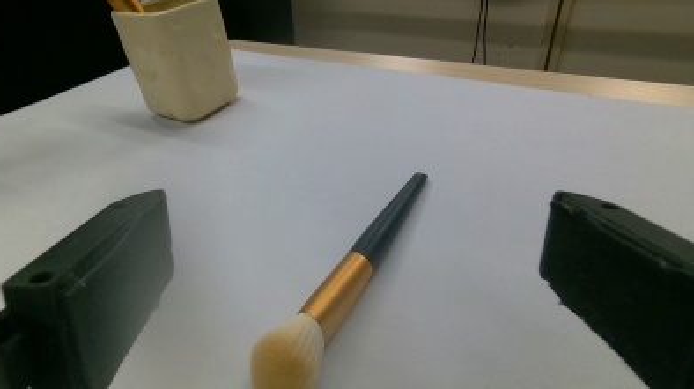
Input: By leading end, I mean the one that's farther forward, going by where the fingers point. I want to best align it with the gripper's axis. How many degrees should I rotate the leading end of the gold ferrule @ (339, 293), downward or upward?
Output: turn it 18 degrees down
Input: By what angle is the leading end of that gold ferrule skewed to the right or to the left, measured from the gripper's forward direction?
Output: 34 degrees right
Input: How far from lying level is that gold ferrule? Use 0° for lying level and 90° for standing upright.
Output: 4 degrees
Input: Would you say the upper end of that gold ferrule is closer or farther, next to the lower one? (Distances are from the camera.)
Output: farther
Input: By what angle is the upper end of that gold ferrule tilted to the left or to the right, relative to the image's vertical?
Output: 36 degrees right
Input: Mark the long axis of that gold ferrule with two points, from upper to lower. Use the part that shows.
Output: (364, 257) and (312, 329)
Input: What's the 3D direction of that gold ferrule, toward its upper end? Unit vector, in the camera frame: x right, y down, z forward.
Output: [0.48, -0.52, 0.70]
